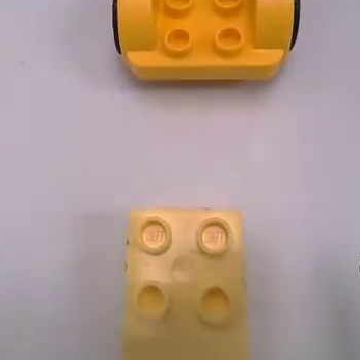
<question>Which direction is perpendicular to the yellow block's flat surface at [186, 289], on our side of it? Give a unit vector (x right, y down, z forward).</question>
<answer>(-0.02, -0.20, -0.98)</answer>
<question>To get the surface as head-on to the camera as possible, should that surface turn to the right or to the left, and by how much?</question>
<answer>Turn it 1° right.</answer>
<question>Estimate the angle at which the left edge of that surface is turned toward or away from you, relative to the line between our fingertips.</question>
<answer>4° away.</answer>
